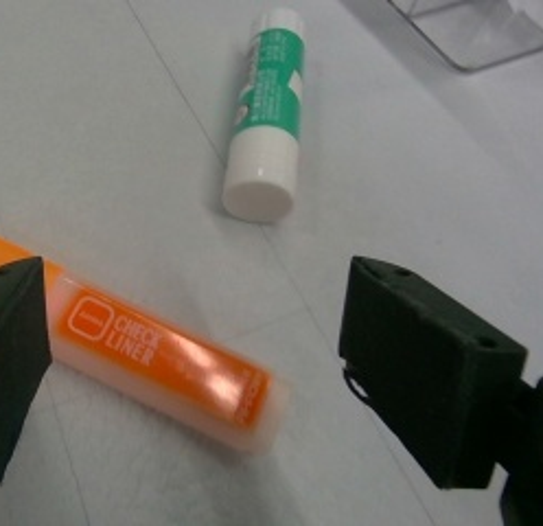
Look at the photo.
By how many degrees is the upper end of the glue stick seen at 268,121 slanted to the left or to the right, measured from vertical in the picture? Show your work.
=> Ends: upper 283,9; lower 255,221
Result: 7 deg right
